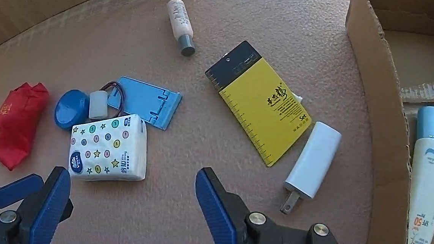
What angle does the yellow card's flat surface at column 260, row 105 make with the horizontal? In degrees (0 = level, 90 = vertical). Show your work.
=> Normal (right, down, forward): x=-0.29, y=-0.15, z=-0.95
Up: x=-0.17, y=-0.32, z=-0.93
Result: 12 degrees
